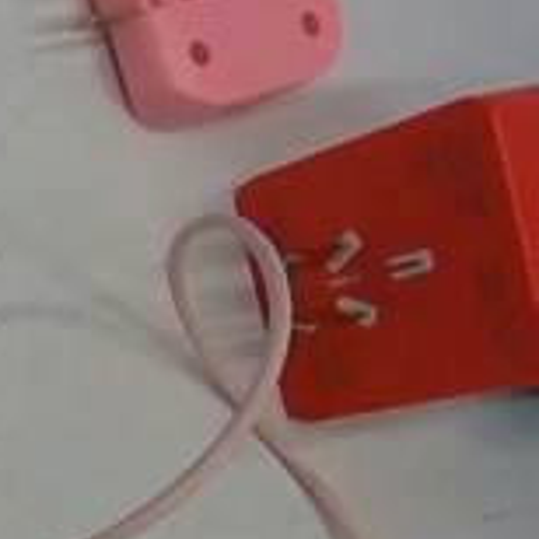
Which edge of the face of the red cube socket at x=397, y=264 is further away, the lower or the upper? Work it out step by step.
Normal (right, down, forward): [-0.63, 0.15, -0.76]
Result: the lower edge
